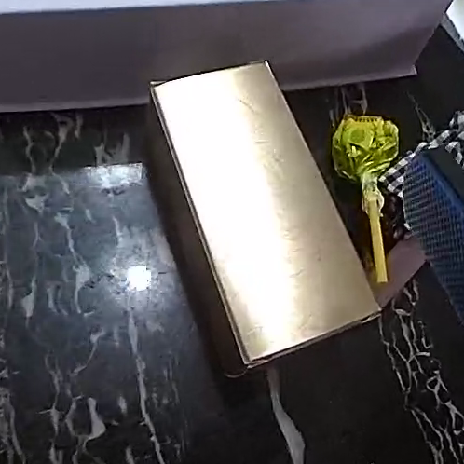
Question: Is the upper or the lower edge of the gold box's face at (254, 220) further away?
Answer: upper

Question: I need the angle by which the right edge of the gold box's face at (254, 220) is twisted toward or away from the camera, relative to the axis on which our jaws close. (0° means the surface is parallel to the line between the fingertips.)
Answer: 2 degrees away

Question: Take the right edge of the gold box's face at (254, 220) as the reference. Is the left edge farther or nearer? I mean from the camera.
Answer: nearer

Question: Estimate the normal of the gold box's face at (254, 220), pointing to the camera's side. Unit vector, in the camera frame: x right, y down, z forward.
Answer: (0.15, -0.32, -0.94)

